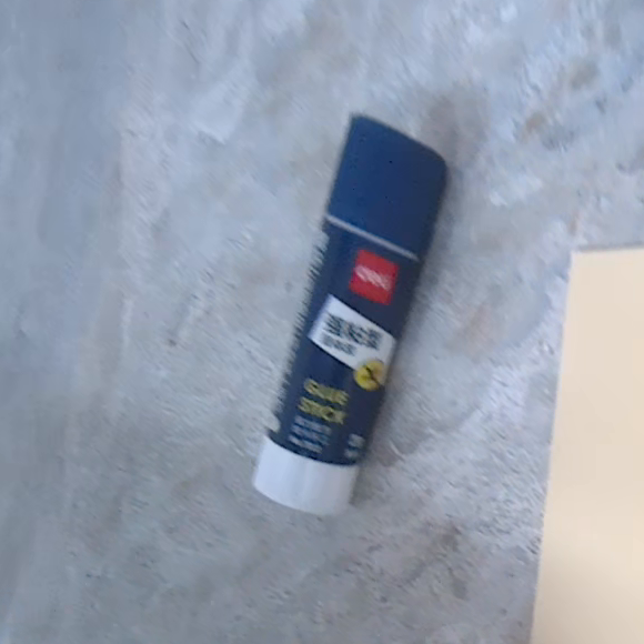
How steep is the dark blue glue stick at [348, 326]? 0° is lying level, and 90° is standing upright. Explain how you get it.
Ends: upper [399, 132]; lower [301, 509]
Axis, lower to upper (right, down, forward): x=0.29, y=-0.95, z=-0.11
Up: x=-0.83, y=-0.21, z=-0.52
Result: 1°
